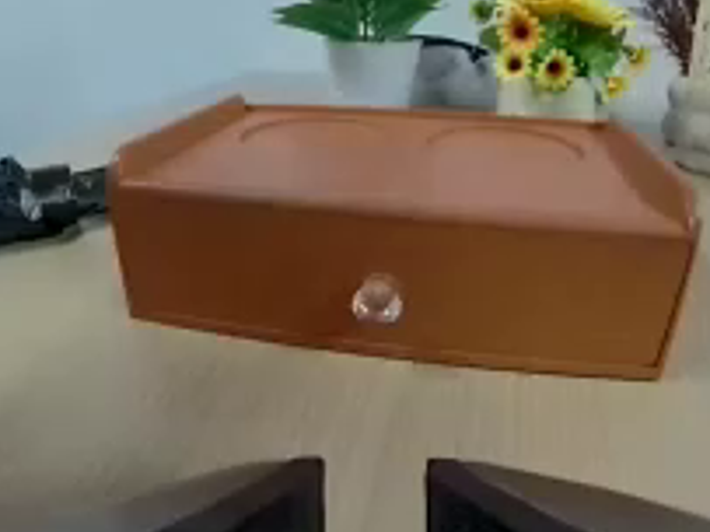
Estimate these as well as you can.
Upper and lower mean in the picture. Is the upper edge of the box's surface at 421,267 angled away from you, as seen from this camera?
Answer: nope
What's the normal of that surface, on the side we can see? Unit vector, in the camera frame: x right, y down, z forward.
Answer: (-0.22, 0.47, -0.86)
